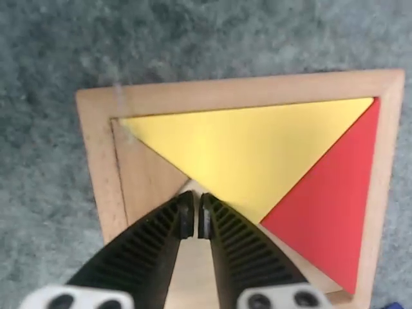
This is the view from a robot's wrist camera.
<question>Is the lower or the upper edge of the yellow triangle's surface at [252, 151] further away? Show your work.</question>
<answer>Normal (right, down, forward): (0.14, 0.31, -0.94)
Result: The lower edge</answer>
